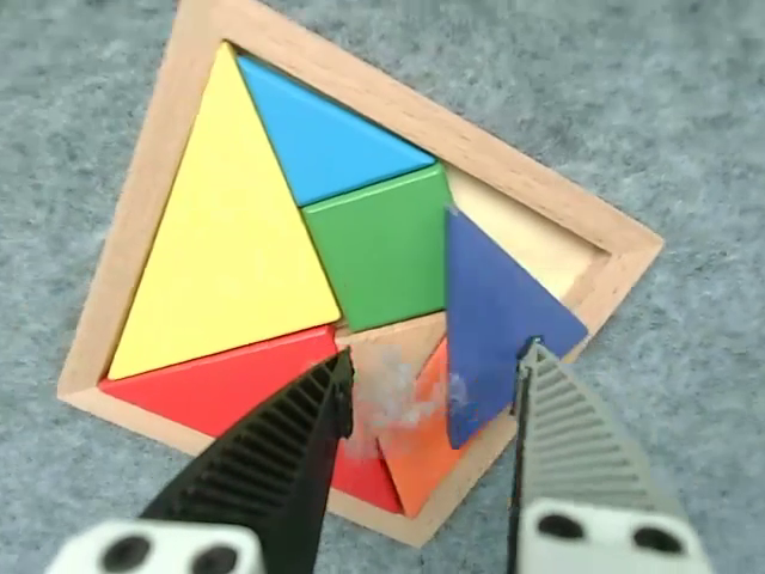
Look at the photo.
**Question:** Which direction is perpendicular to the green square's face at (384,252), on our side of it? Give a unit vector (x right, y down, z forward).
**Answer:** (0.01, 0.40, -0.92)

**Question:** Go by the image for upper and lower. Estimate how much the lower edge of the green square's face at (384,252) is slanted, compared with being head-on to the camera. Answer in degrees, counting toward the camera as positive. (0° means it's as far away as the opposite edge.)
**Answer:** -20

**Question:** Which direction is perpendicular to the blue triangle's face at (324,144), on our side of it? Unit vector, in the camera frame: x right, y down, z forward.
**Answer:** (0.00, 0.37, -0.93)

